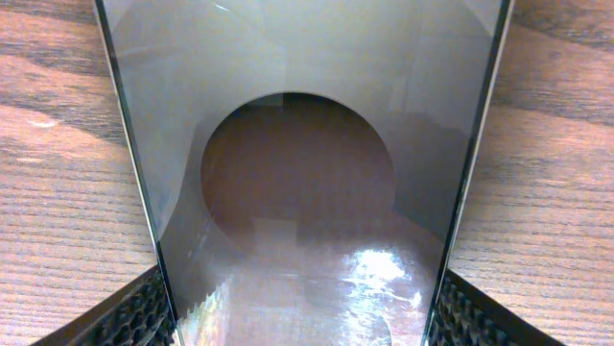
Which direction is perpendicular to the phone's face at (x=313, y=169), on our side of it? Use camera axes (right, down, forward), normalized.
x=-0.03, y=0.39, z=-0.92

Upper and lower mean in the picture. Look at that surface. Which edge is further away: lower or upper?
lower

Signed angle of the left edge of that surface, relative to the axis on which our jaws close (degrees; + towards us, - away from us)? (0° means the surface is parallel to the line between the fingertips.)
-1

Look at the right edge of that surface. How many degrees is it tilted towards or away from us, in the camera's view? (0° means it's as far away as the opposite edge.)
1 deg towards

